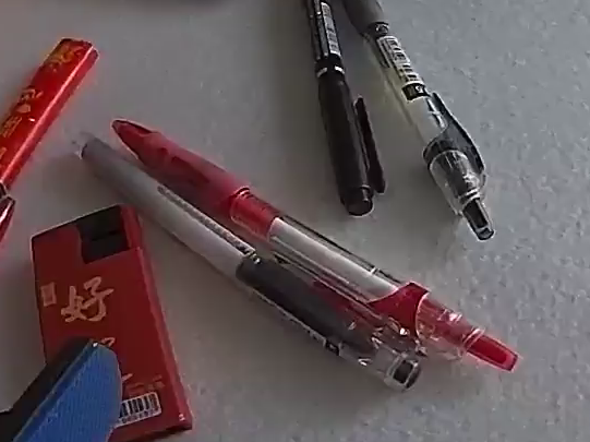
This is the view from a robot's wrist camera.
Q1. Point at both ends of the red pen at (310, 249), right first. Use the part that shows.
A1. (513, 366) and (112, 123)

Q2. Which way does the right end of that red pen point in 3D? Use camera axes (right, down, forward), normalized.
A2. [0.78, 0.47, -0.41]

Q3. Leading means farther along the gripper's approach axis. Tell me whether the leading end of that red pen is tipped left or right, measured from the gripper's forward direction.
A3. left

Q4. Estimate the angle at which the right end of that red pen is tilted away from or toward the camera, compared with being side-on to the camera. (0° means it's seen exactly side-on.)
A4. toward the camera by 25 degrees

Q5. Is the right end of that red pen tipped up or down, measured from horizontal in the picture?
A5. down

